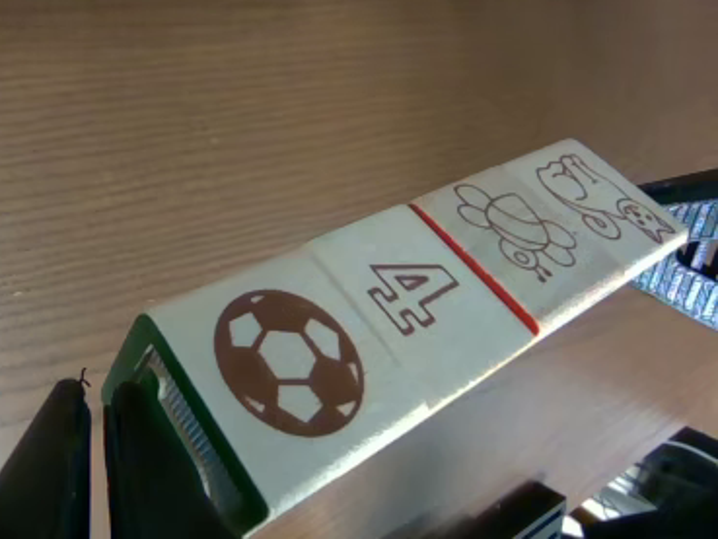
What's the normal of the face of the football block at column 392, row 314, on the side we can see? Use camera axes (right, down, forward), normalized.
x=0.50, y=-0.57, z=-0.65

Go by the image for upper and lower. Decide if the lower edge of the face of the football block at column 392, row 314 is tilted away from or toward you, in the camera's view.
Toward me

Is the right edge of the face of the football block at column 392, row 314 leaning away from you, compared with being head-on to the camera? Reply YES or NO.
YES

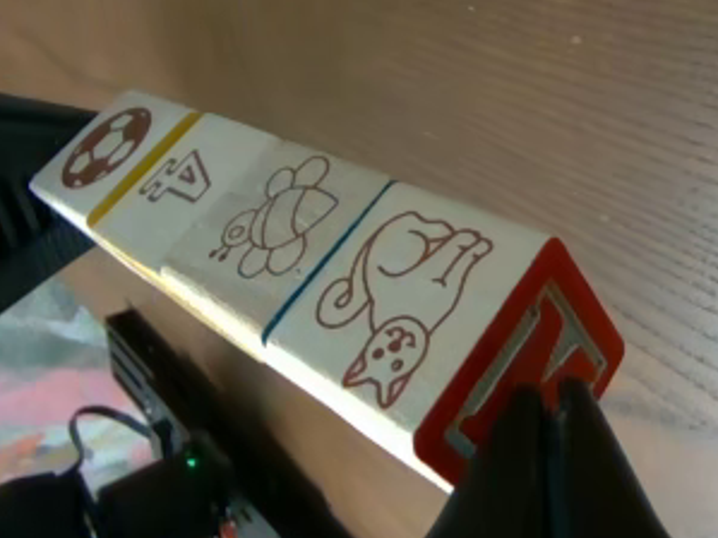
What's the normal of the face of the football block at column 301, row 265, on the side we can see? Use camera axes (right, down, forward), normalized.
x=-0.51, y=-0.54, z=-0.67

